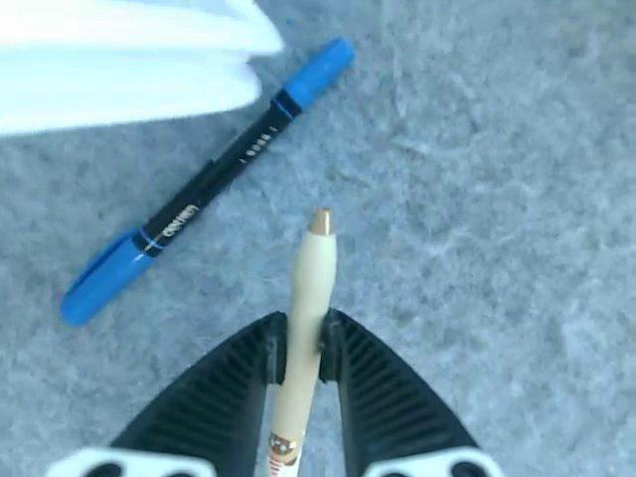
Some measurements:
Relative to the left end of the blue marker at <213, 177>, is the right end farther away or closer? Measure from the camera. Closer
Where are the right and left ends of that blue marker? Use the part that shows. <350, 45> and <64, 320>
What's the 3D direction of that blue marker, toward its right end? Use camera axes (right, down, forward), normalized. [0.74, -0.66, -0.16]
